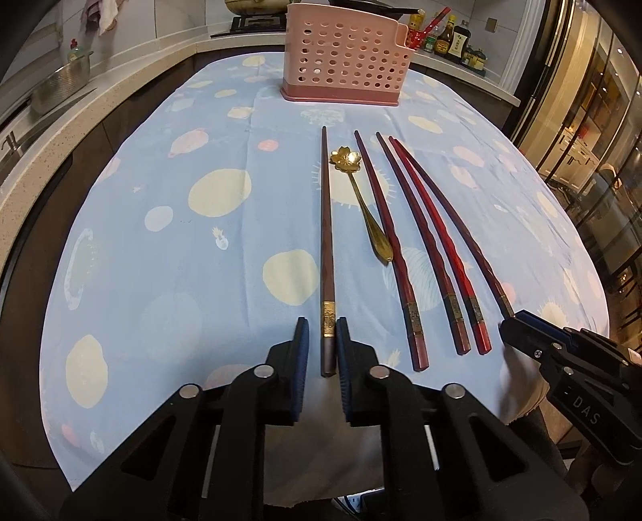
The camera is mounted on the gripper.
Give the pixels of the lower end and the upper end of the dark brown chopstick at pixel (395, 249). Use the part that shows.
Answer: (422, 370) and (355, 130)
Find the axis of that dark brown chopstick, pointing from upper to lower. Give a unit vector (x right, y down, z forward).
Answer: [0.06, 0.84, -0.54]
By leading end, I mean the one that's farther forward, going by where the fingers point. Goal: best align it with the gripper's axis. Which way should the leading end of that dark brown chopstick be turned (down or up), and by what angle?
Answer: Turn it 42 degrees down.
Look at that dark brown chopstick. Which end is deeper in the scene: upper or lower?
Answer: Upper.
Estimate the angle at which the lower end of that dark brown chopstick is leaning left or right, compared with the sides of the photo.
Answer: 15 degrees right.
